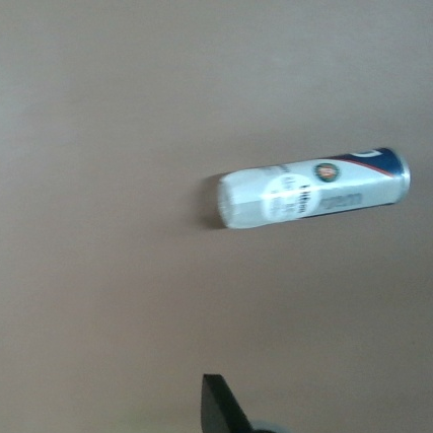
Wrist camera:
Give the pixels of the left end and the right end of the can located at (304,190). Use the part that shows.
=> (217,207) and (409,169)
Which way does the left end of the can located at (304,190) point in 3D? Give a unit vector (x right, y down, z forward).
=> x=-0.96, y=0.19, z=-0.23
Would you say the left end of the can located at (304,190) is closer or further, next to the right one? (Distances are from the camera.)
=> closer
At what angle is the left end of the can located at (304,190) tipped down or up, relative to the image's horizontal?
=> down by 11 degrees
